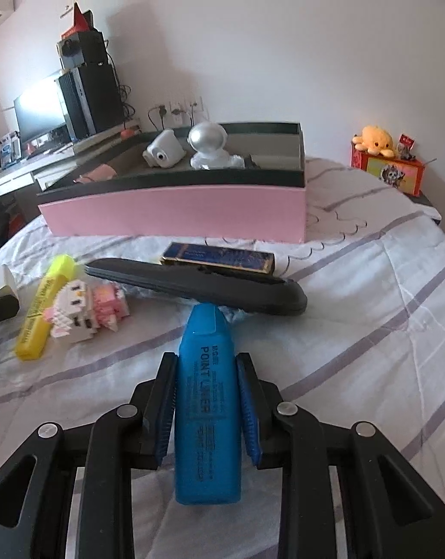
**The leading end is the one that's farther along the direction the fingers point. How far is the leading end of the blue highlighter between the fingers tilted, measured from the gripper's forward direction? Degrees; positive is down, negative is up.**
-31

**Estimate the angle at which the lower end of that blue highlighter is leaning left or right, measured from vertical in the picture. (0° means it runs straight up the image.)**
0°

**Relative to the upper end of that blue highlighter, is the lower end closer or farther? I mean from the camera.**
closer

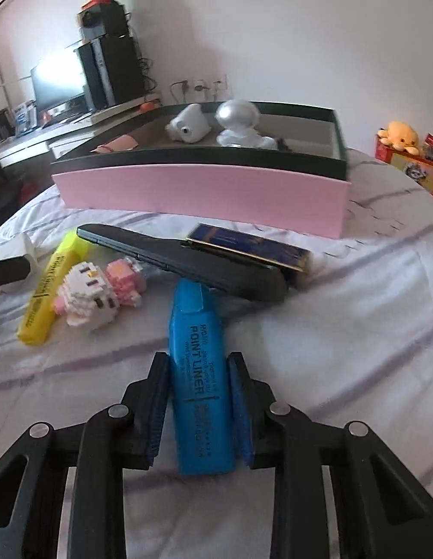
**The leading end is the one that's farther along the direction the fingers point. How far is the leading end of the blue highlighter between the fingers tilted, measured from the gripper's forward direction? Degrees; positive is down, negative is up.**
-35

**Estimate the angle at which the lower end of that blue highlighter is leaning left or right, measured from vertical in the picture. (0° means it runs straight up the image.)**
5° right

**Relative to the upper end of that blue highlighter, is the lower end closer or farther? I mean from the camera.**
closer

